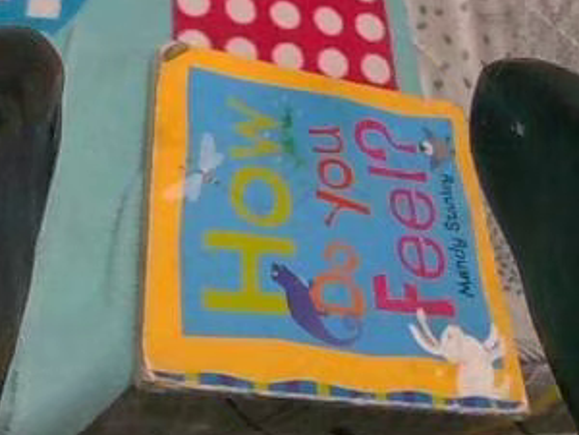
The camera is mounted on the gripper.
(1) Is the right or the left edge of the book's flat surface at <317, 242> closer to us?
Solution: The left edge
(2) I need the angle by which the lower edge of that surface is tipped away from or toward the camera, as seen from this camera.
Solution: Toward the camera by 24 degrees
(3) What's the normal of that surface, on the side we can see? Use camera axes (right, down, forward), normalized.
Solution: x=0.44, y=-0.38, z=-0.81
